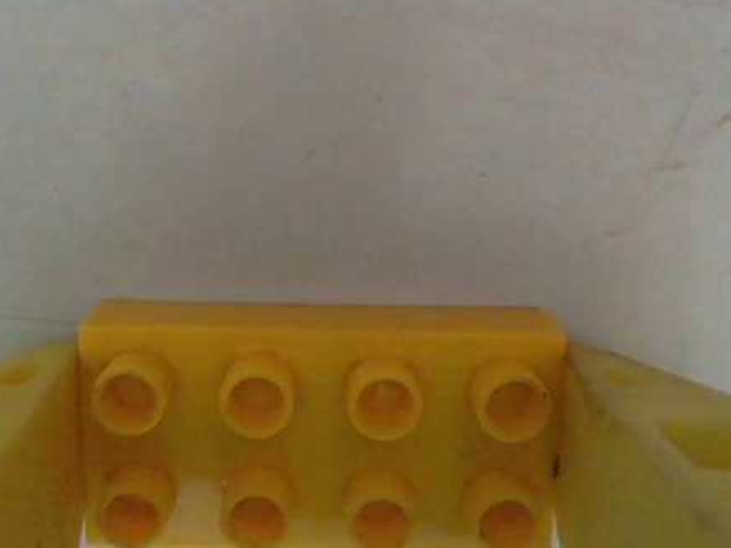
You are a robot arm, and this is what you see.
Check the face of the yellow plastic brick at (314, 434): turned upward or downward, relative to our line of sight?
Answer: Downward
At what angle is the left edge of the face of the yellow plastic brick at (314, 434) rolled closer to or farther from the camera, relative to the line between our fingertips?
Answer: 1 deg closer to the camera
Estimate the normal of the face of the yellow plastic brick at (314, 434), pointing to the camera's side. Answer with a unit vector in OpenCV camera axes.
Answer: [0.08, 0.27, -0.96]
